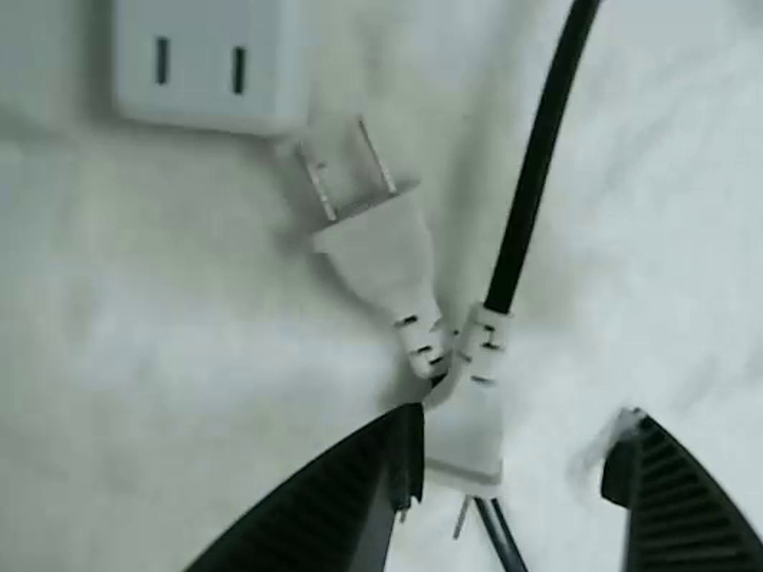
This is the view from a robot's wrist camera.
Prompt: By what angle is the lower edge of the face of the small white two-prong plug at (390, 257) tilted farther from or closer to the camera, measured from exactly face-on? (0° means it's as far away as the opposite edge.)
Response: 10° farther from the camera

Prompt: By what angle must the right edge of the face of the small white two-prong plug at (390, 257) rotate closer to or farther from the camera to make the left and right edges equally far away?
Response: Turn it 1° farther from the camera

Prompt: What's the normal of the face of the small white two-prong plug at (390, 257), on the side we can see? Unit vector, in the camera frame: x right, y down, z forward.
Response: [-0.03, 0.21, -0.98]

